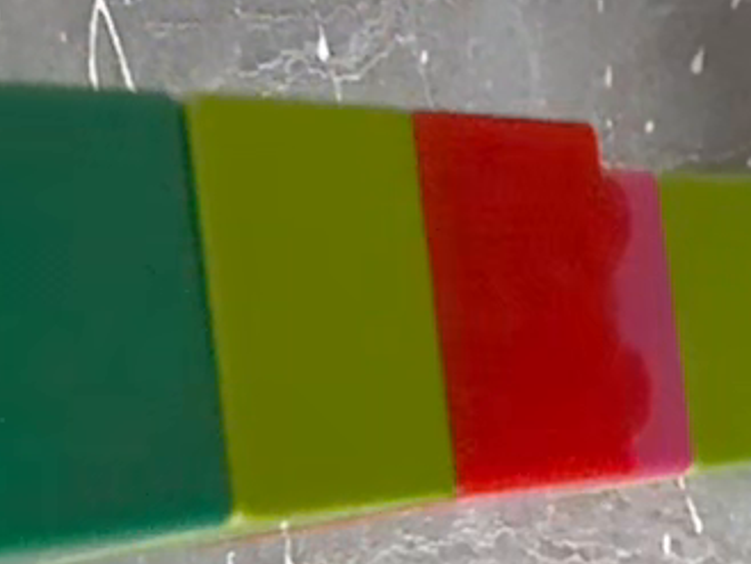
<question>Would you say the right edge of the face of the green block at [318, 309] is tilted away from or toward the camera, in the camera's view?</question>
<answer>away</answer>
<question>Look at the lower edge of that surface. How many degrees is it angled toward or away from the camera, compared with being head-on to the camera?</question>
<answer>9° toward</answer>
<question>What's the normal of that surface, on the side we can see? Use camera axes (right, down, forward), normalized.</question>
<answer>x=0.52, y=-0.15, z=-0.84</answer>
